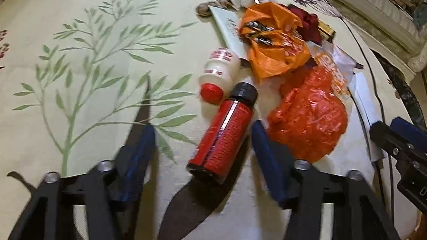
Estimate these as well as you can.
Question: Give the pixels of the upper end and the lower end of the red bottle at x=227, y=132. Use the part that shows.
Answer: x=249, y=83 and x=203, y=179

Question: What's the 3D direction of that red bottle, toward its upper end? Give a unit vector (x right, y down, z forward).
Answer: [0.41, -0.77, 0.49]

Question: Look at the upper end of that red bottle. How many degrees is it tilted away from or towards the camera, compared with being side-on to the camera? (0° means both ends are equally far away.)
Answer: away from the camera by 30 degrees

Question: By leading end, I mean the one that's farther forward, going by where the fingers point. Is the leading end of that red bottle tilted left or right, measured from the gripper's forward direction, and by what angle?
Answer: right by 30 degrees

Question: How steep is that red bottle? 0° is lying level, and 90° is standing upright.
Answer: 2 degrees

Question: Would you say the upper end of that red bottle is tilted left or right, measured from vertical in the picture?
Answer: right

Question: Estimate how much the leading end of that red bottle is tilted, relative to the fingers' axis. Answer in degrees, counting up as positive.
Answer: 31

